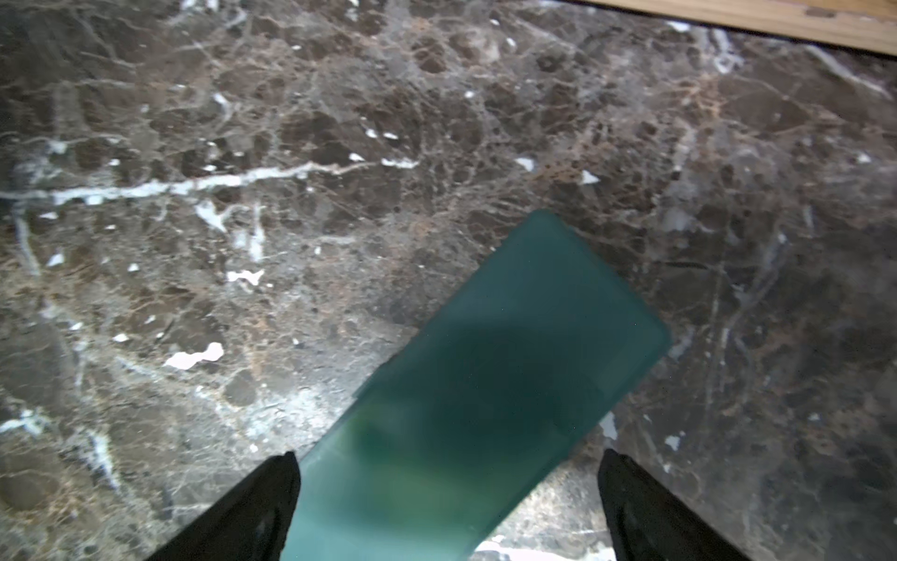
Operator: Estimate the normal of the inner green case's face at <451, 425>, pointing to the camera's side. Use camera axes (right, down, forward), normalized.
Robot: (-0.08, -0.04, -1.00)
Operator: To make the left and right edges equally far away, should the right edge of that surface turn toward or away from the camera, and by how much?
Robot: turn it 4 degrees away from the camera
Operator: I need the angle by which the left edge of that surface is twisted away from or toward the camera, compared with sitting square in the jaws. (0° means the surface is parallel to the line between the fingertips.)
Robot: 5 degrees away from the camera
